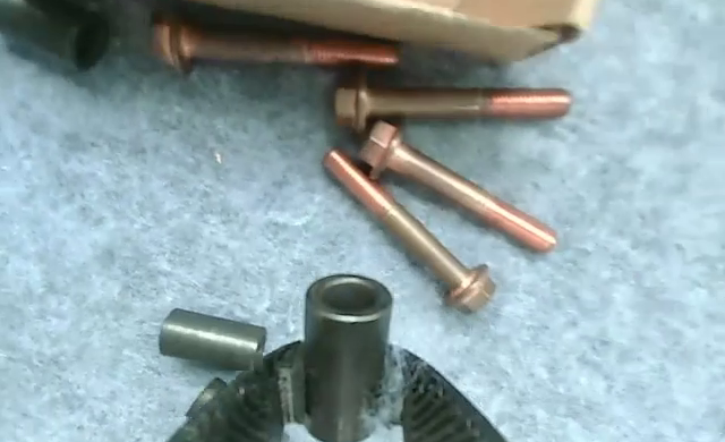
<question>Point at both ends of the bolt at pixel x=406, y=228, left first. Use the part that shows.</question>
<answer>x=327, y=153 and x=485, y=303</answer>
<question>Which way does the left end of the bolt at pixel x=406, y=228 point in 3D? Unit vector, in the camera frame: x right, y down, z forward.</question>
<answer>(-0.73, -0.68, -0.05)</answer>
